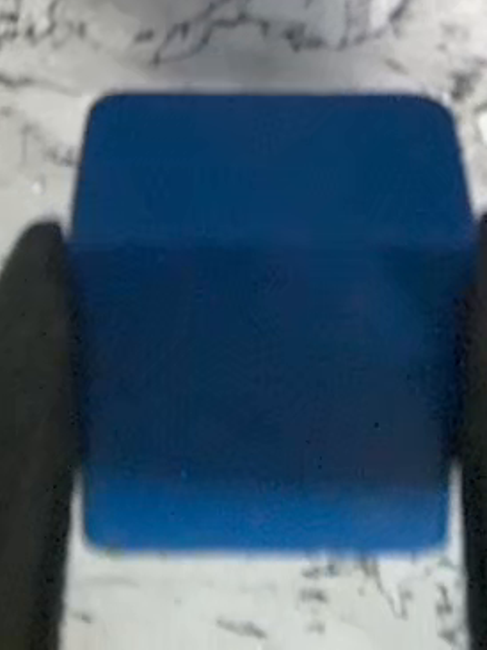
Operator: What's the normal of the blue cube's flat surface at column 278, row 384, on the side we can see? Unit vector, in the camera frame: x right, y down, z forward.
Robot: x=-0.01, y=0.61, z=-0.79
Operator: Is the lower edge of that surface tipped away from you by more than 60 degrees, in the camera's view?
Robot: No.
